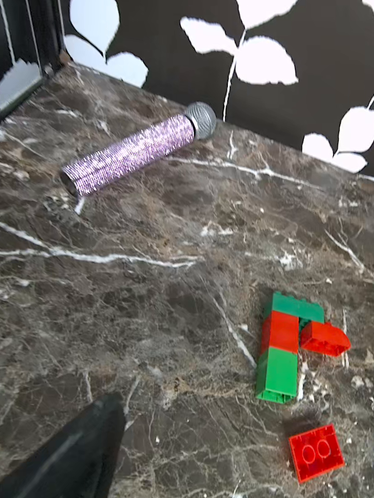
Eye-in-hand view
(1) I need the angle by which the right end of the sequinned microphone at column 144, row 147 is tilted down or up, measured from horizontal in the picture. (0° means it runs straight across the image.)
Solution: 26 deg up.
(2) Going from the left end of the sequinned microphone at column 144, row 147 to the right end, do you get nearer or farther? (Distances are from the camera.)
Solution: Farther.
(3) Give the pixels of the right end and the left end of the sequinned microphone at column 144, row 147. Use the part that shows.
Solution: column 214, row 112 and column 65, row 186
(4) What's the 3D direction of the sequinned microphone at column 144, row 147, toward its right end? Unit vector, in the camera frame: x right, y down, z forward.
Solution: x=0.70, y=-0.57, z=0.44
